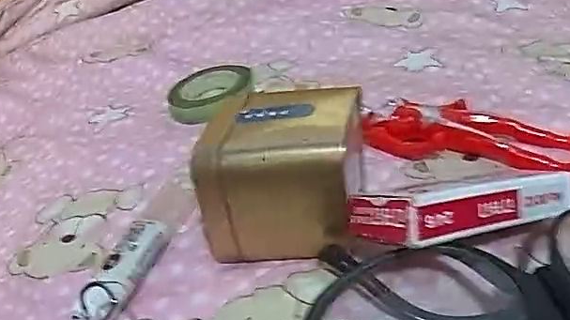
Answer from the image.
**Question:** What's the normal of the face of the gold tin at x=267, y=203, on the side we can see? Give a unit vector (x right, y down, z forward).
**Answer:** x=-0.20, y=0.51, z=-0.83

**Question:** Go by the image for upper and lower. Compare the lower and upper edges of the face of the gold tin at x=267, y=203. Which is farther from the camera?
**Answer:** lower

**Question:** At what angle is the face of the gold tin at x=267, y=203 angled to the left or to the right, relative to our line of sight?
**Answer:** 15 degrees left

